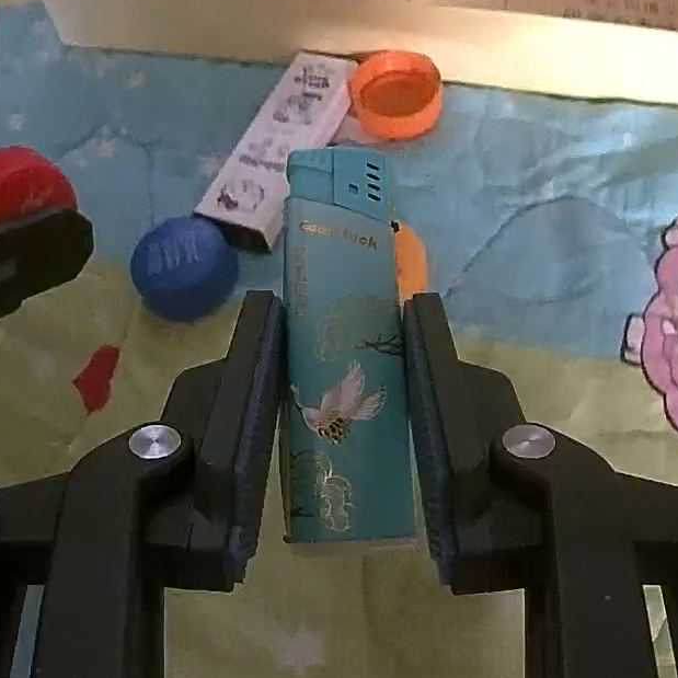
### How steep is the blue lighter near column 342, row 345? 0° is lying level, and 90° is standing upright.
6°.

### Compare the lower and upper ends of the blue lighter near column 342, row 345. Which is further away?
Upper.

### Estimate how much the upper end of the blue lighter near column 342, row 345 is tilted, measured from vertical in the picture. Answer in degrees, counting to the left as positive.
3

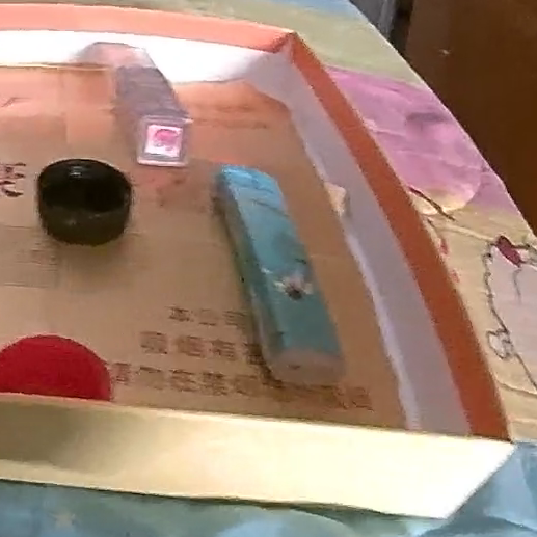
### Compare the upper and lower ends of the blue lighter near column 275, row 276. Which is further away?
Upper.

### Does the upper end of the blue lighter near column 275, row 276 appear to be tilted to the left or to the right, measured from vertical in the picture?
Left.

